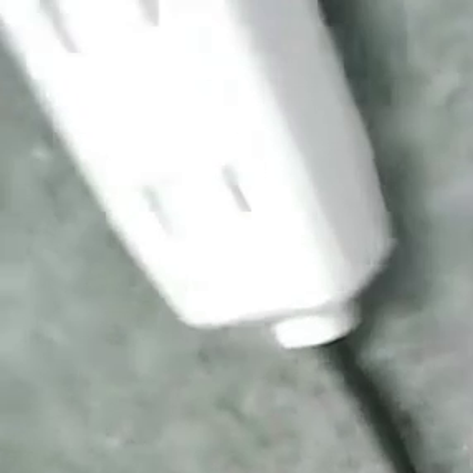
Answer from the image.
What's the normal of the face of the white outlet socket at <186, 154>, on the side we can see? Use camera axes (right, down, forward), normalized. x=-0.44, y=0.43, z=-0.79
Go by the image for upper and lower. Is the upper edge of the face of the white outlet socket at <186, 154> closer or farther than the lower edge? Closer.
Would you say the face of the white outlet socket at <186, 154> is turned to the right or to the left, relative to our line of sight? Left.
